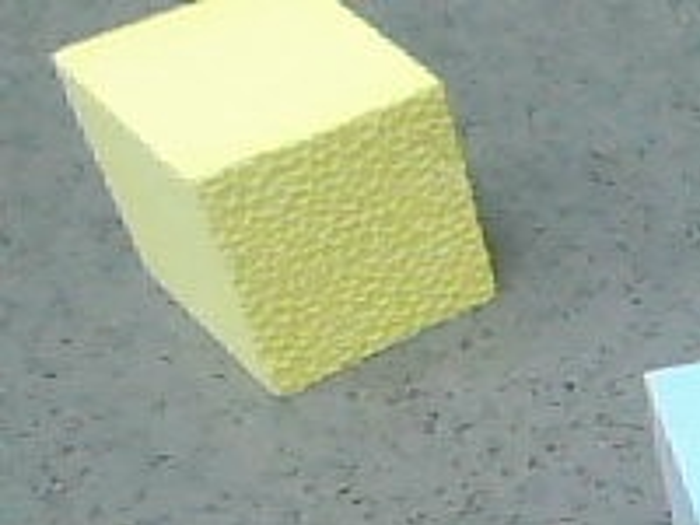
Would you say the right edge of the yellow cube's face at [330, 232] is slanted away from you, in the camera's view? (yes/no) yes
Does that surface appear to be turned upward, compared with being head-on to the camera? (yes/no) no
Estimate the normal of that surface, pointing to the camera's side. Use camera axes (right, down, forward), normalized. (0.47, 0.45, -0.76)
